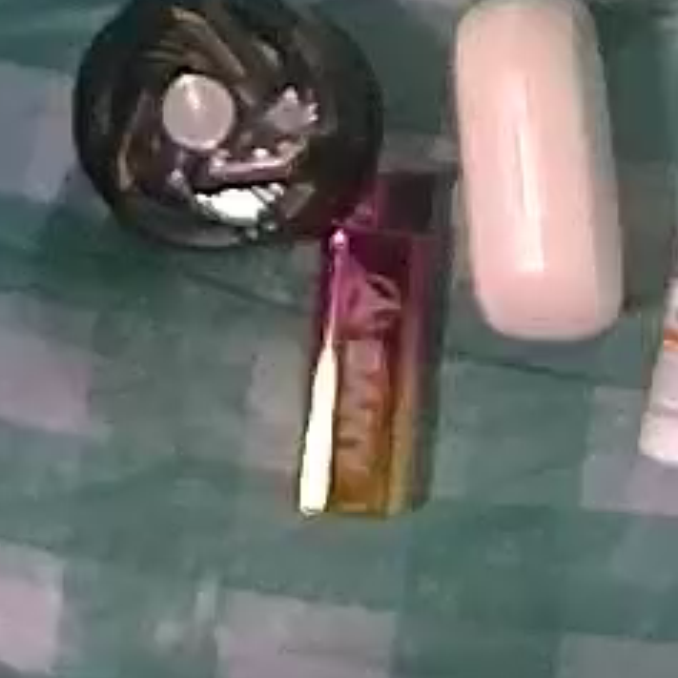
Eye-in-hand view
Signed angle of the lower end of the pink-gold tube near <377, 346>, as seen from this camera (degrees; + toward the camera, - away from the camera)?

-5

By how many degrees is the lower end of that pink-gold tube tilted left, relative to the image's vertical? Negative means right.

6

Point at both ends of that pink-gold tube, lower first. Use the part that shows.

<360, 518> and <395, 172>

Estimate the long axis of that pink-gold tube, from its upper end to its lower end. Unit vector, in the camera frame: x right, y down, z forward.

x=-0.10, y=0.99, z=0.09

